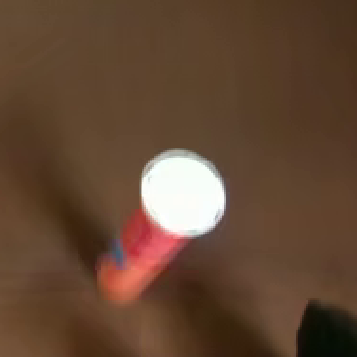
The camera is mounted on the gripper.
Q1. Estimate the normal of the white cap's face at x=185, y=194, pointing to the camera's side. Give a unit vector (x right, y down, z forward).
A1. x=0.27, y=-0.33, z=-0.90

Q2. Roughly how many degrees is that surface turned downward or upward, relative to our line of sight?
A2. Up by 19 degrees

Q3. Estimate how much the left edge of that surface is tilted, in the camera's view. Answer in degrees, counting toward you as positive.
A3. 17

